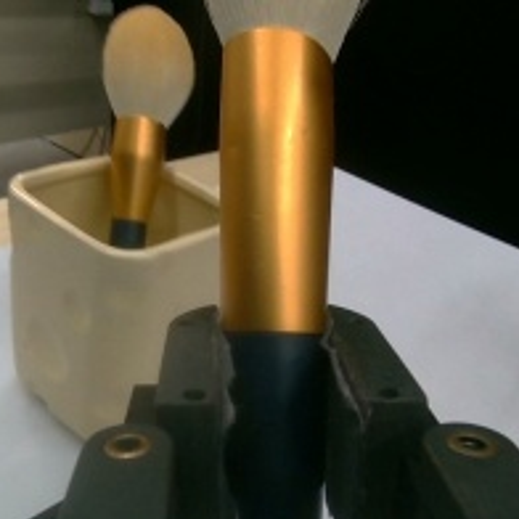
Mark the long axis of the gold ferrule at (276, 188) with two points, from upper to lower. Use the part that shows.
(280, 29) and (271, 331)
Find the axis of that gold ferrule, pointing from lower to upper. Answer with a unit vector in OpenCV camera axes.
(0.03, -1.00, 0.08)
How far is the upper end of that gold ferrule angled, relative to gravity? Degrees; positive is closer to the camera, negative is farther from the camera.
-33
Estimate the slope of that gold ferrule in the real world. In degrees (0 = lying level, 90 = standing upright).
55°
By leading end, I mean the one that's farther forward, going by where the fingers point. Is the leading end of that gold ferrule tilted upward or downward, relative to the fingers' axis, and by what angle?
Up by 74°
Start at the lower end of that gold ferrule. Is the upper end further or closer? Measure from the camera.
Further
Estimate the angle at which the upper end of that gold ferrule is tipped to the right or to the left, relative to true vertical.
Left by 15°
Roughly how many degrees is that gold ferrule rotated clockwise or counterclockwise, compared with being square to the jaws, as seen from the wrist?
CW by 2°
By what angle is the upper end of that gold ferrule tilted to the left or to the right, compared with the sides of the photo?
Right by 2°
